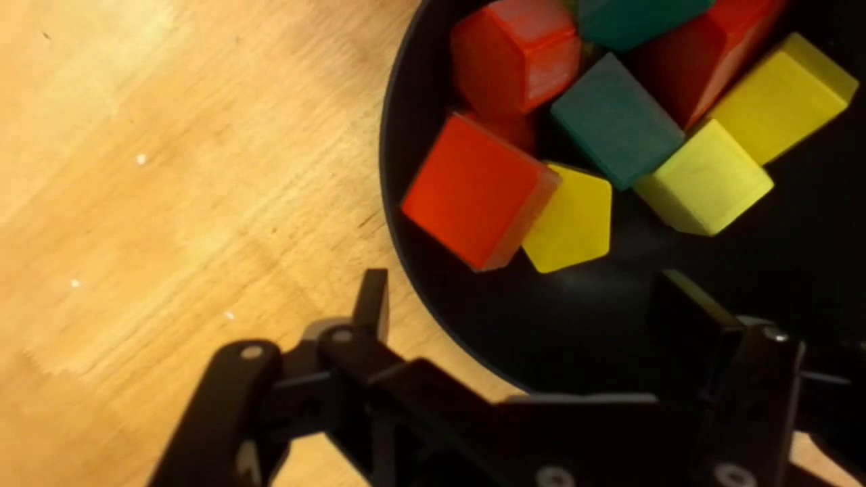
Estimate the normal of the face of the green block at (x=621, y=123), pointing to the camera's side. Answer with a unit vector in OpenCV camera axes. (-0.15, 0.21, -0.97)
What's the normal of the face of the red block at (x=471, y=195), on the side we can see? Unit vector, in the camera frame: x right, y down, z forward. (-0.34, 0.13, -0.93)
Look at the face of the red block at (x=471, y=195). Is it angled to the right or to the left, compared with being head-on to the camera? To the left
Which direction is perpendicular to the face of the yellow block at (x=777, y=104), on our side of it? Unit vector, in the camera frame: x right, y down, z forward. (-0.52, 0.47, -0.71)
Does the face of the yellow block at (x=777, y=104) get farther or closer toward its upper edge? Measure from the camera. Closer
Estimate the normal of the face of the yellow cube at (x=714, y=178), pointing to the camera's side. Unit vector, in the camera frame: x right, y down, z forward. (-0.14, 0.25, -0.96)
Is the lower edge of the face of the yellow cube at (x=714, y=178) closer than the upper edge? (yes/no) No
